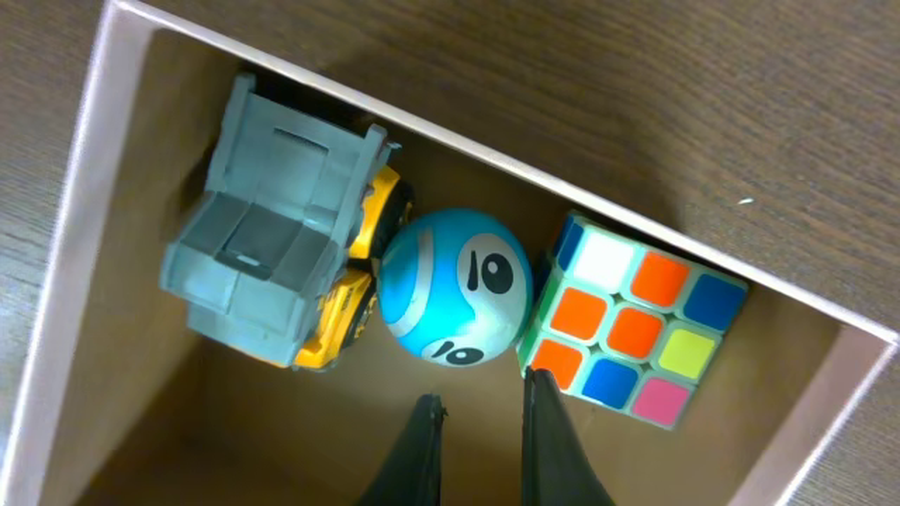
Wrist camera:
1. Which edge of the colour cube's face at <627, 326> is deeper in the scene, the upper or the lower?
the lower edge
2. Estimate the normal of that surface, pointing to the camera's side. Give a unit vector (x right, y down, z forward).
x=-0.06, y=0.20, z=-0.98
